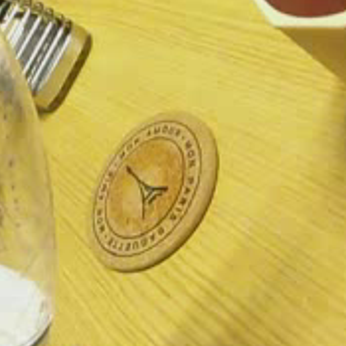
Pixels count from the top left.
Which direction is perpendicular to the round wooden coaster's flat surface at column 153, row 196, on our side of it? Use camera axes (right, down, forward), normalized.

[-0.62, -0.44, -0.65]

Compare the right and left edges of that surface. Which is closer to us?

The right edge.

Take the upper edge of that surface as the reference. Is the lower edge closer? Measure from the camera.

Yes.

